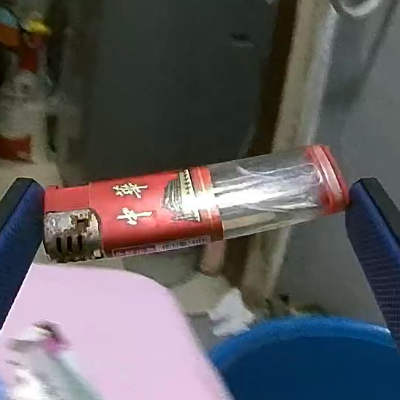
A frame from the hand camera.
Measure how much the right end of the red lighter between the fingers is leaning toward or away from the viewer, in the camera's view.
4° away
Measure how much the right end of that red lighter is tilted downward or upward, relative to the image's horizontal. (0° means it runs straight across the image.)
9° up
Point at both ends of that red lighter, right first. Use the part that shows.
(x=344, y=177) and (x=39, y=227)
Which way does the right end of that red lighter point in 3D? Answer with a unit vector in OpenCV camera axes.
(0.98, -0.17, 0.08)
